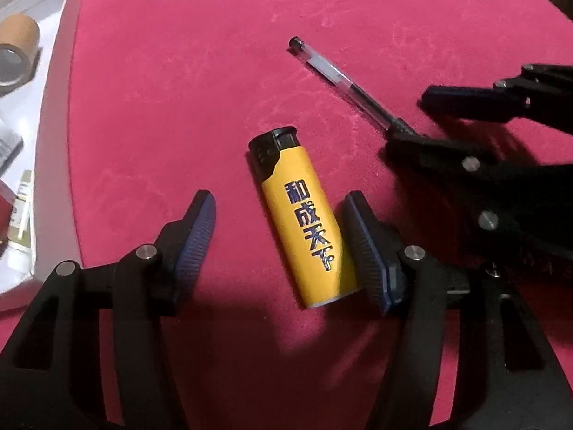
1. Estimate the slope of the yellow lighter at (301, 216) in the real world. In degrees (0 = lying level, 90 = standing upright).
0°
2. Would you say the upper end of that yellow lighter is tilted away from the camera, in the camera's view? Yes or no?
Yes
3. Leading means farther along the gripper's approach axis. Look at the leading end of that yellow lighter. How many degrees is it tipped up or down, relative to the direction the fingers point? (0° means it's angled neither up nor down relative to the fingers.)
Up by 41°
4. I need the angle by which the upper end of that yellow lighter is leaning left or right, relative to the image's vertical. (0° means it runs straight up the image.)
Left by 21°
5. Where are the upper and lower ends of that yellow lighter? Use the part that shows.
(269, 131) and (335, 300)
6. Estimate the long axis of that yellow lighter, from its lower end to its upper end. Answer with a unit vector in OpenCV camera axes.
(-0.33, -0.91, 0.26)
